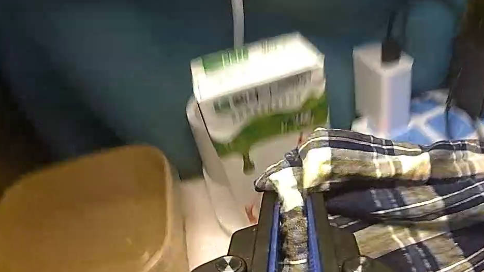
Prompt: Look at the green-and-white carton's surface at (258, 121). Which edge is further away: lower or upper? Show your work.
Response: Normal (right, down, forward): x=0.16, y=0.55, z=-0.82
Result: the lower edge

